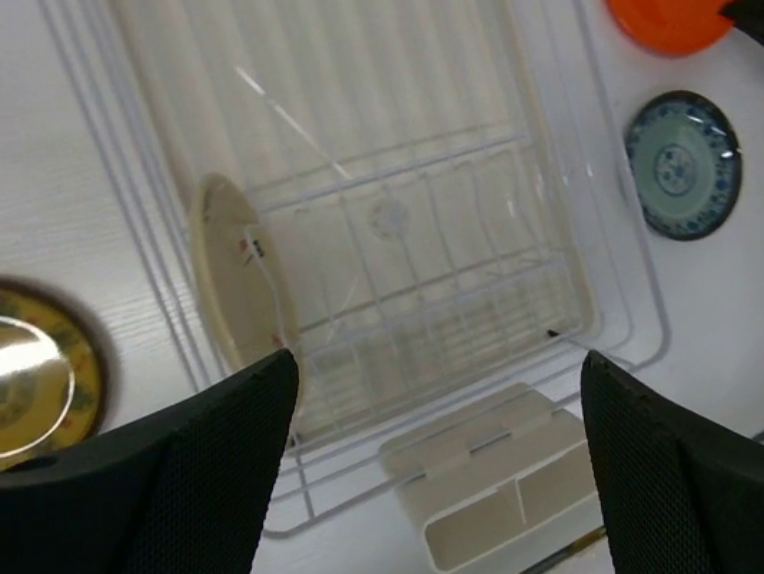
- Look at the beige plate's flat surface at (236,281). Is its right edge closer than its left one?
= Nope.
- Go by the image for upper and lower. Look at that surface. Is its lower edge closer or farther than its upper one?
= Closer.
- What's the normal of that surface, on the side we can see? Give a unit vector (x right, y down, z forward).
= (0.95, -0.30, -0.04)
